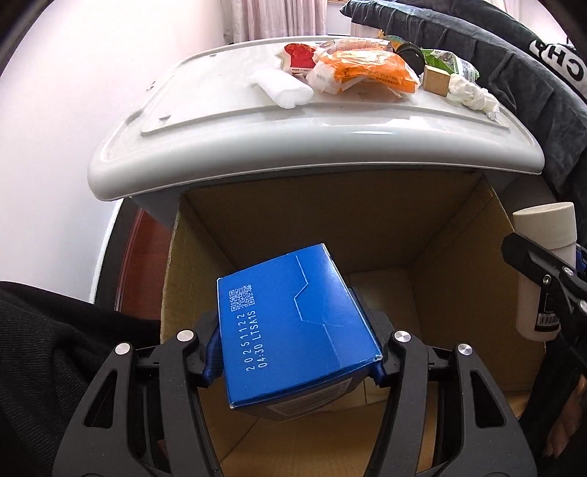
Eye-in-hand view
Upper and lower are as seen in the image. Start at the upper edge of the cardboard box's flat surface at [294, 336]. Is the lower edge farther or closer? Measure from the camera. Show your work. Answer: Normal (right, down, forward): (-0.16, -0.72, -0.67)
Result: closer
